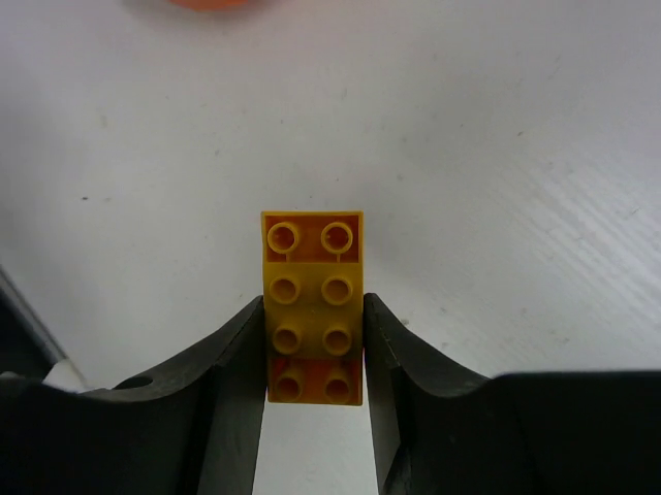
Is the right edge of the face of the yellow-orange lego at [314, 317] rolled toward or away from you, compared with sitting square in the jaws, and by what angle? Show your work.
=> Normal (right, down, forward): [-0.05, 0.08, -1.00]
Line between the fingertips: [1.00, -0.01, -0.01]
Result: 2 deg toward
